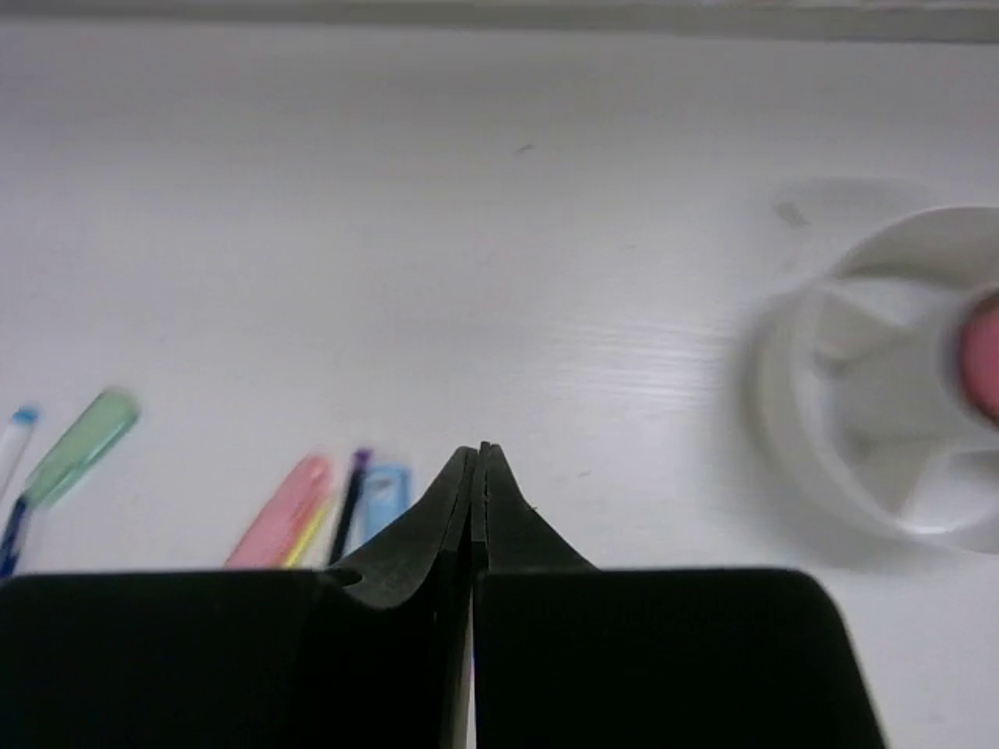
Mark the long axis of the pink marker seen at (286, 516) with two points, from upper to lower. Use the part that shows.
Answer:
(326, 458) and (243, 578)
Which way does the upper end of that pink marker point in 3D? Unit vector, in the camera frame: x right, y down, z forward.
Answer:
x=0.55, y=-0.82, z=0.17
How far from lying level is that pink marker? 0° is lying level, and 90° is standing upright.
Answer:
4°
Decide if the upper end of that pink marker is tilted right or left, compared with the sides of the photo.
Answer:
right
